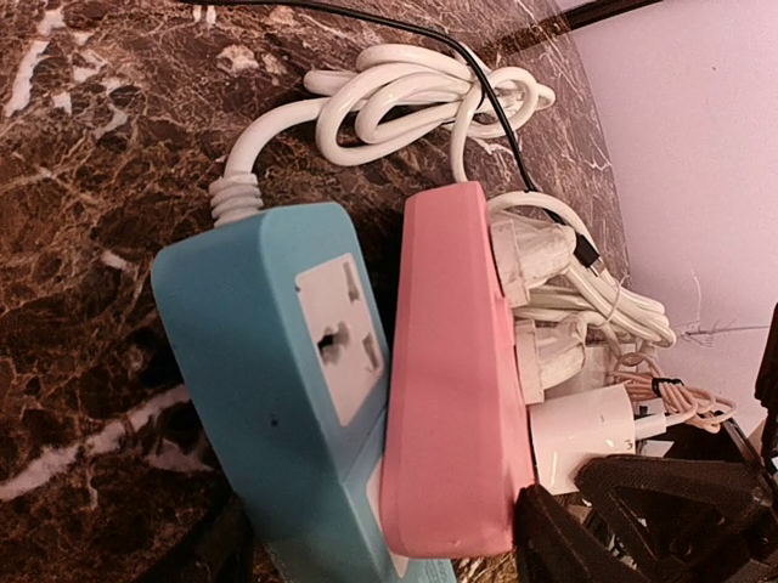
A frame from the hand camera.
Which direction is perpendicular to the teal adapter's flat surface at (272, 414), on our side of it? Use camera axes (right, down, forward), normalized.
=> (-0.11, 0.16, -0.98)
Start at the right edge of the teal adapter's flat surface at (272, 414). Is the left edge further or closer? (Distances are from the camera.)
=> further
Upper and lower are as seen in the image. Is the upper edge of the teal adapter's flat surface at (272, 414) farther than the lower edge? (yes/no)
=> no
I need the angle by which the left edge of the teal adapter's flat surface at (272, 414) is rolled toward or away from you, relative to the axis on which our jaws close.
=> 7° away from me
